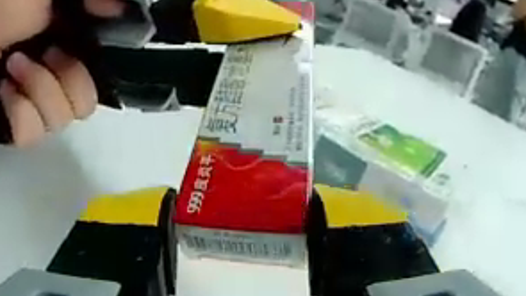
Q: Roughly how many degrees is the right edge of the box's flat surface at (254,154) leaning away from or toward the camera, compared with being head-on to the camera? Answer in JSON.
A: {"direction": "away", "degrees": 1}
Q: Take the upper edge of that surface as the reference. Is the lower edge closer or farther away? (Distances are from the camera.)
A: closer
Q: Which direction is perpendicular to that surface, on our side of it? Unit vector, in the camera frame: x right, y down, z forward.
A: (0.02, -0.68, -0.74)
